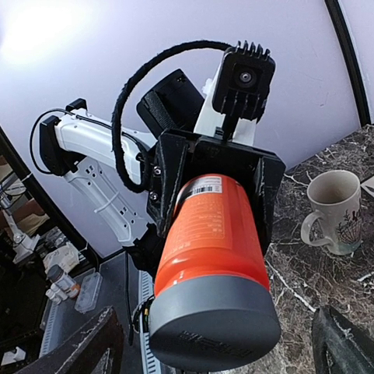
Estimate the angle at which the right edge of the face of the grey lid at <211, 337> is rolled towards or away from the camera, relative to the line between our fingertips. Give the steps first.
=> Normal (right, down, forward): [-0.02, 0.42, -0.91]
Line between the fingertips: [0.99, -0.01, -0.12]
Result: away by 5 degrees
